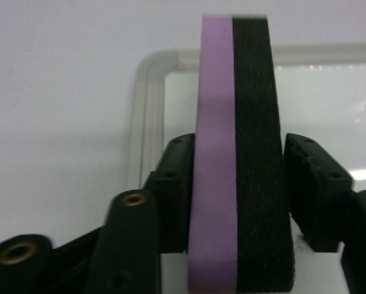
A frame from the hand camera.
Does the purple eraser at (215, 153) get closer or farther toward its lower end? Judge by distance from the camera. Closer.
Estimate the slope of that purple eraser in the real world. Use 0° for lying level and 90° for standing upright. 1°.
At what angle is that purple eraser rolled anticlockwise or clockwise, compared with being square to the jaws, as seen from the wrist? 2° clockwise.
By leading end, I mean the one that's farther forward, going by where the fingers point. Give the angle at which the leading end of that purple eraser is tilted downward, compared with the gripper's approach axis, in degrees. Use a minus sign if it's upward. -46
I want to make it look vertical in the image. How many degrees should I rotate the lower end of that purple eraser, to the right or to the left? Turn it 1° right.
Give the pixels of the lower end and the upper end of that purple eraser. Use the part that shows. (213, 292) and (218, 17)
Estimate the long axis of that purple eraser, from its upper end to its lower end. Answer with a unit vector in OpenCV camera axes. (-0.07, 0.90, -0.43)
